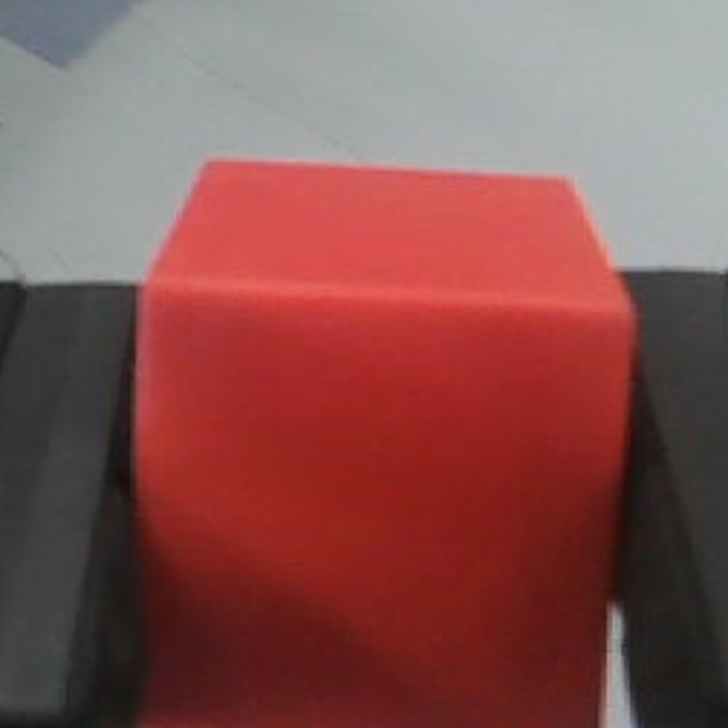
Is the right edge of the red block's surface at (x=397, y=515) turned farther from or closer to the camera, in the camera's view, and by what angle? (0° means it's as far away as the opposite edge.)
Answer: Farther by 3 deg
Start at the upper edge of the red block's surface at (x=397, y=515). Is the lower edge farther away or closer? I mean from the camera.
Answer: Farther away
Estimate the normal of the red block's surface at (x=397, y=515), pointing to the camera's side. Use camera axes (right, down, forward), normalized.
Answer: [0.02, 0.52, -0.86]
